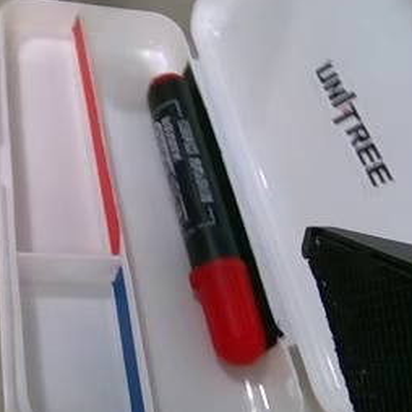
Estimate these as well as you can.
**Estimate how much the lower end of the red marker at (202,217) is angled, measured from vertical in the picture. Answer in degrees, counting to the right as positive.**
17

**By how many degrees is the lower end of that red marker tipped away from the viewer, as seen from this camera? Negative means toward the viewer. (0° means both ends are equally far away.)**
-32

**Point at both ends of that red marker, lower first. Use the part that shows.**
(246,364) and (160,76)

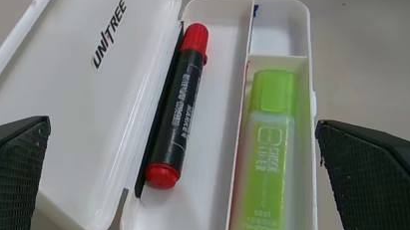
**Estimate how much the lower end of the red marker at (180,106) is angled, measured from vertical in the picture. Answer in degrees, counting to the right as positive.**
-14

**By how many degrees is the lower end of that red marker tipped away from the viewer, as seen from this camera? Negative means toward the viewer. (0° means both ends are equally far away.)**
-43

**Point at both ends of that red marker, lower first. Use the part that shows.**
(159,188) and (200,23)

